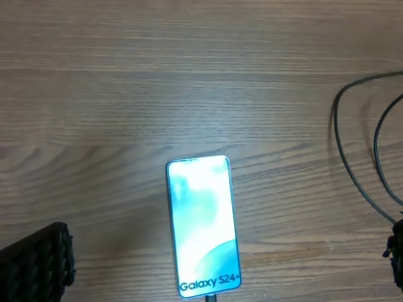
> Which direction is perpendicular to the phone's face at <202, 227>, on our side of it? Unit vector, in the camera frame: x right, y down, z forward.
(0.14, -0.04, -0.99)
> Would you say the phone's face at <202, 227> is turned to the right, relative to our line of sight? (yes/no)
Yes.
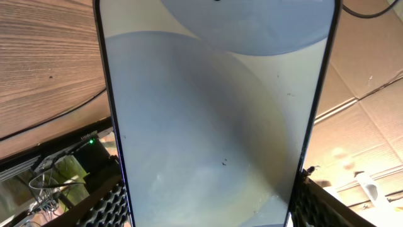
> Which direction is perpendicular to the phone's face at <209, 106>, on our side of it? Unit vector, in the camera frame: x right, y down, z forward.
(-0.01, 0.38, -0.93)
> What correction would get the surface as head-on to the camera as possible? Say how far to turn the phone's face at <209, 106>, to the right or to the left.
Turn it 2 degrees left.
